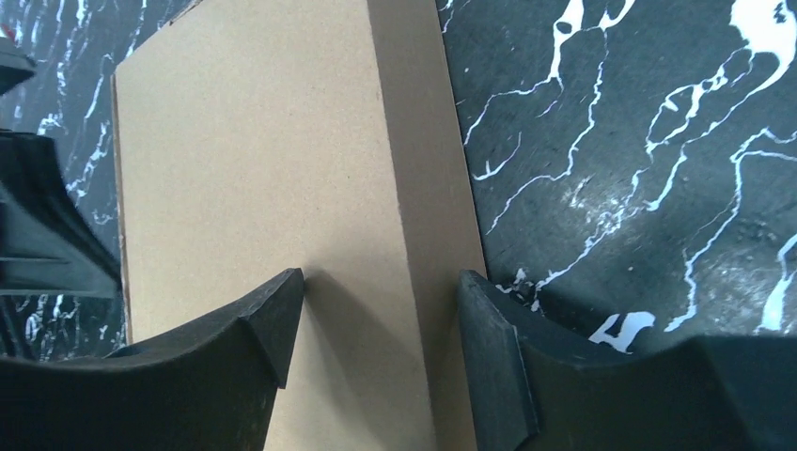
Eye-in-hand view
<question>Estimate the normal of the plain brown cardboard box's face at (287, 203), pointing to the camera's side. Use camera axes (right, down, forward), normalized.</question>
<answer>(-0.53, -0.04, -0.85)</answer>
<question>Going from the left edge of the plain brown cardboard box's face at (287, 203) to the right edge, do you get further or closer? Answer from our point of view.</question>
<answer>Closer.</answer>
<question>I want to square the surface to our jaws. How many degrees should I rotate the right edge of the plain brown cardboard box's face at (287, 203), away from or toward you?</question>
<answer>Turn it away from me by 33 degrees.</answer>
